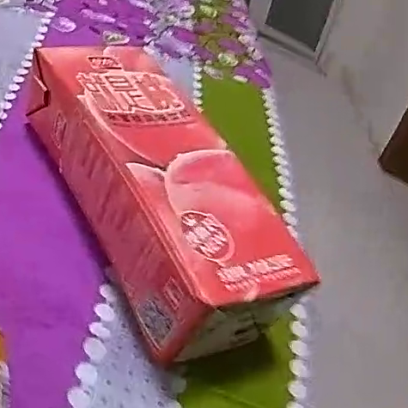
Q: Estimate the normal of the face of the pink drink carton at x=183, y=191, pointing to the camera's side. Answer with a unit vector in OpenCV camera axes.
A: x=0.39, y=-0.67, z=-0.63
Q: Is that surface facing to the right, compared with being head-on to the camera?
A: yes
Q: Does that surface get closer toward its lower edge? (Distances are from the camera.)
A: yes
